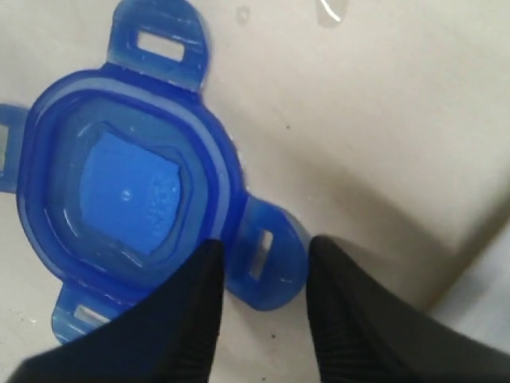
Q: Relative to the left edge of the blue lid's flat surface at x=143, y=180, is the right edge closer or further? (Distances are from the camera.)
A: Closer.
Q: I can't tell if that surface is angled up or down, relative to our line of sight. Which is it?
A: Down.
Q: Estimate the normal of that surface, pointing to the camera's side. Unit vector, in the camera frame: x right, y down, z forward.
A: x=-0.26, y=0.22, z=-0.94
